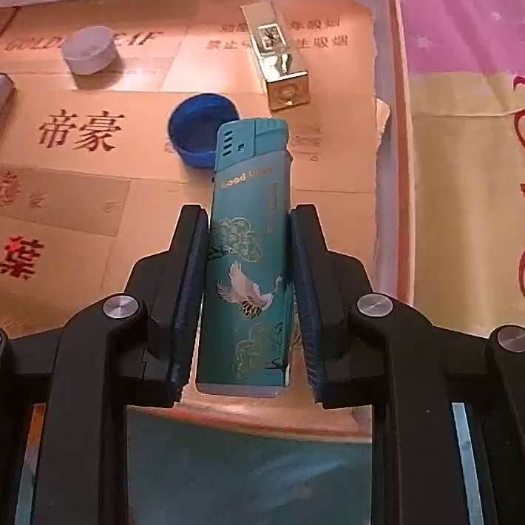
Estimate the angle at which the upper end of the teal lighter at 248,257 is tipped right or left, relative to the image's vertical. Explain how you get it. Ends: upper 253,117; lower 244,396
Result: 2° right
